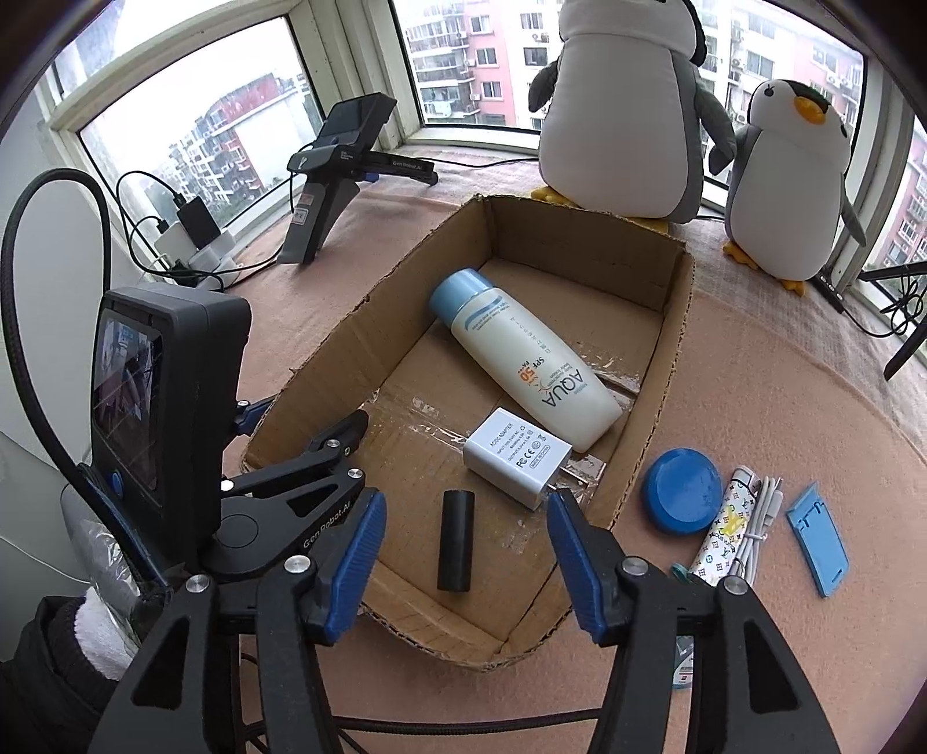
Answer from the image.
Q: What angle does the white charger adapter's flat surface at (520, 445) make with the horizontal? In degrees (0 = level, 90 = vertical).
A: 14°
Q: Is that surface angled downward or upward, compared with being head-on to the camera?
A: Up
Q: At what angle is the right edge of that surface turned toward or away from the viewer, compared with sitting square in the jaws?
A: Toward by 3°
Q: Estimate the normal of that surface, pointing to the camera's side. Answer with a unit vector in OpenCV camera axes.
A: x=-0.05, y=-0.72, z=-0.69
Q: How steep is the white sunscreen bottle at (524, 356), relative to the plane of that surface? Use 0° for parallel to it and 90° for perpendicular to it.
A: 13°
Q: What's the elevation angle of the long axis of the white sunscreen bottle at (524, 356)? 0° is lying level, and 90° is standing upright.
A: 7°
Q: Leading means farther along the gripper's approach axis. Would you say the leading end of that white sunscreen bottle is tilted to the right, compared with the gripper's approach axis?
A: No
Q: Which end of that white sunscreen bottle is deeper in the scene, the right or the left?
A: Left
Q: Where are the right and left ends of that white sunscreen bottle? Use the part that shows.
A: (604, 434) and (441, 282)
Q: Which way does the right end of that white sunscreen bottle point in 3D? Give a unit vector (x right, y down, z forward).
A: x=0.63, y=0.66, z=-0.41
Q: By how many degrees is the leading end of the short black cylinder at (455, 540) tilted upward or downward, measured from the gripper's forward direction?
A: Up by 48°
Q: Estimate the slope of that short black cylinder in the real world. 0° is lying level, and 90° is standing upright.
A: 2°
